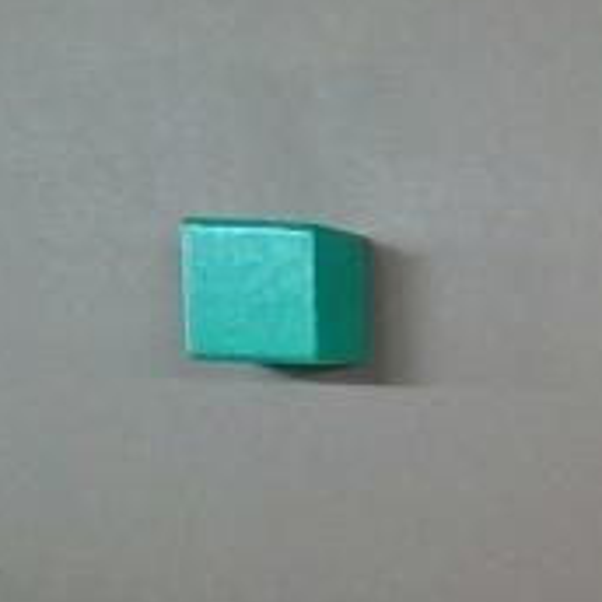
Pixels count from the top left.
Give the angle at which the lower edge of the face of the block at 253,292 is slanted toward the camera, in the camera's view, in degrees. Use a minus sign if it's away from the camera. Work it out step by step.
Normal (right, down, forward): (-0.36, -0.01, -0.93)
Result: 1
